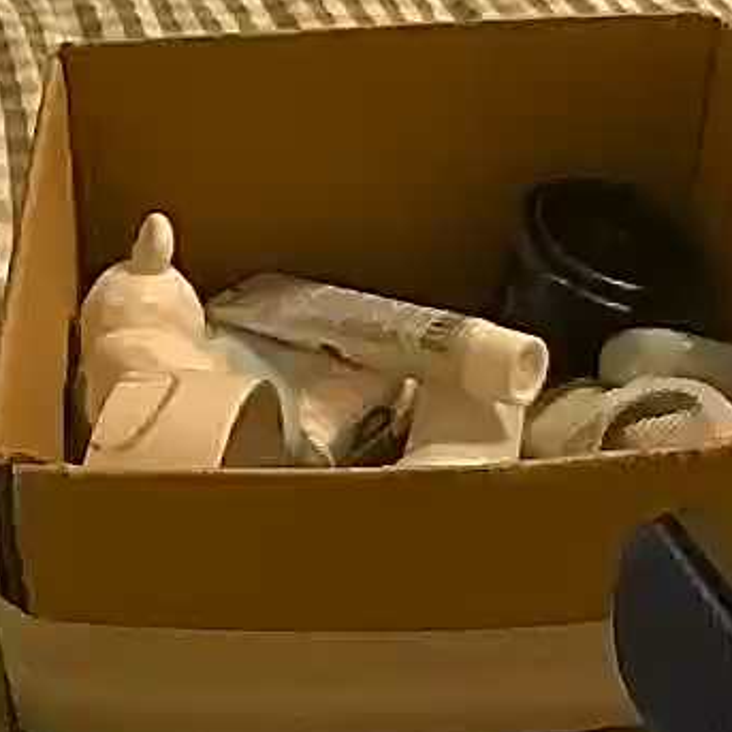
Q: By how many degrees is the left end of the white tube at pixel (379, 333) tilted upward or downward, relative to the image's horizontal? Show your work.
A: Ends: left (211, 289); right (547, 375)
Result: Upward by 14°.
